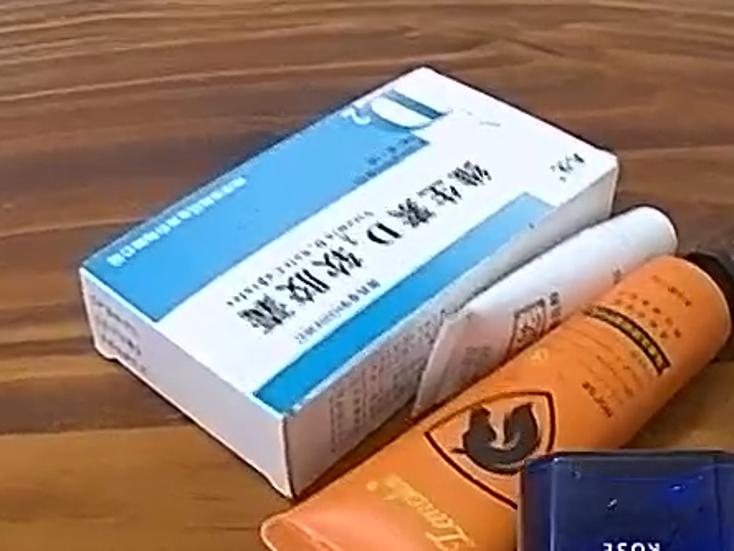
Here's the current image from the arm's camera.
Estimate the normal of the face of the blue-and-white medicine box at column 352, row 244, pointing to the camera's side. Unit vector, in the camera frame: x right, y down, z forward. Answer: [0.00, -0.76, -0.65]
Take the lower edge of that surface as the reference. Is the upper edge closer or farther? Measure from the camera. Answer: Farther.
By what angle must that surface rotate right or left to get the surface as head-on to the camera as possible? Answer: Turn it right by 1 degree.
